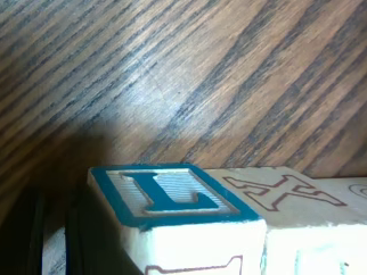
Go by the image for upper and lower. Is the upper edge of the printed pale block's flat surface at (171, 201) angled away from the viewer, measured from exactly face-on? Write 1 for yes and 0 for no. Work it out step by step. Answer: Normal (right, down, forward): (0.12, -0.94, -0.31)
Result: 1
